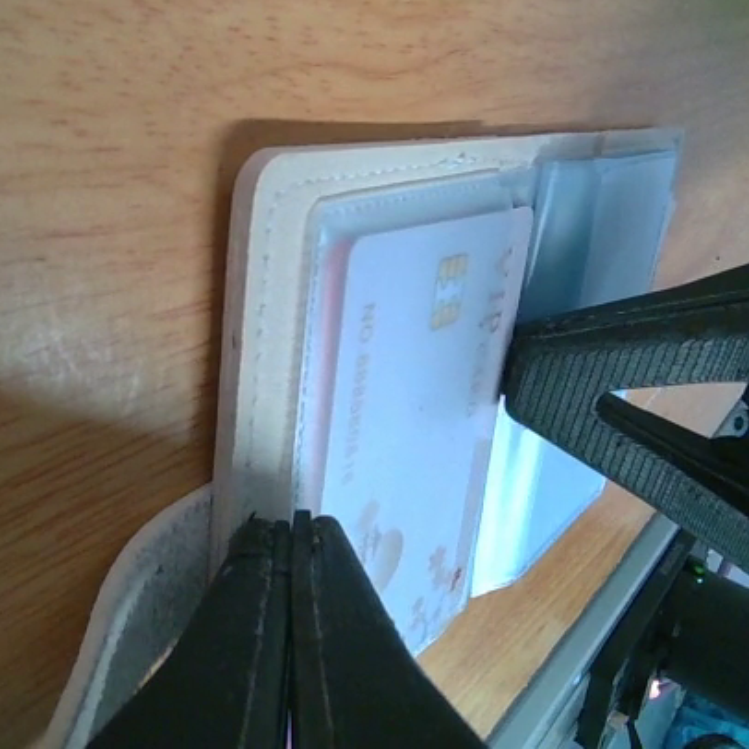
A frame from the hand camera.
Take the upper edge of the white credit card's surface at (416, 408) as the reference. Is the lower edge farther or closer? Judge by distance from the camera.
farther
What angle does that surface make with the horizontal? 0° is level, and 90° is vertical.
2°
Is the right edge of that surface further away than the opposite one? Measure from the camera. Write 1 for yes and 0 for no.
1
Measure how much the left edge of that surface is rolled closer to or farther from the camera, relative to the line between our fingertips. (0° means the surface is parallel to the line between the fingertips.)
closer to the camera by 46°
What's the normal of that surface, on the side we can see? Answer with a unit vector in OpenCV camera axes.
(0.78, 0.33, -0.53)
